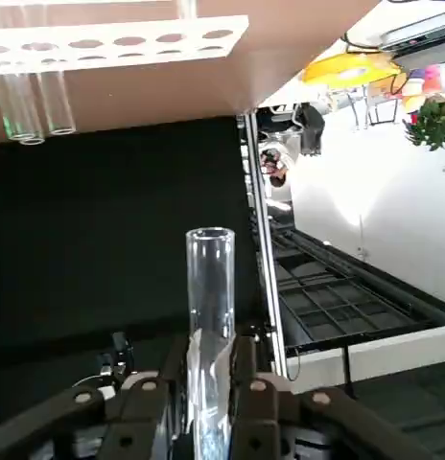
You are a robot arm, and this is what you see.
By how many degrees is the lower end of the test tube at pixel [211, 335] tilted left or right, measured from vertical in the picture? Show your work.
Ends: lower [208, 459]; upper [212, 227]
Result: 1 degree left

